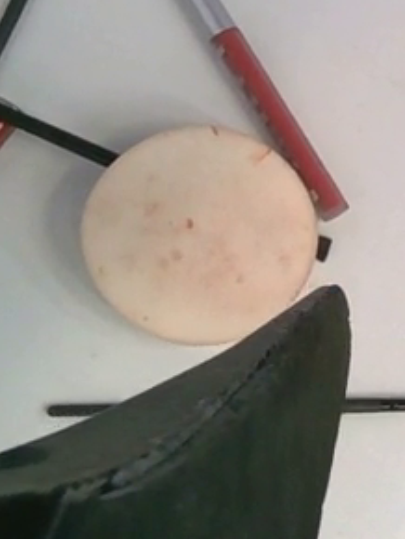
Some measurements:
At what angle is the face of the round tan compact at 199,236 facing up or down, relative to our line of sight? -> down by 1 deg
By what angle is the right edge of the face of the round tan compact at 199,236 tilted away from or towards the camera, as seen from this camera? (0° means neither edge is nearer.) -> towards by 2 deg
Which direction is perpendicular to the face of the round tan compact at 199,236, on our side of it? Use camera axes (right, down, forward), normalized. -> x=-0.03, y=0.06, z=-1.00
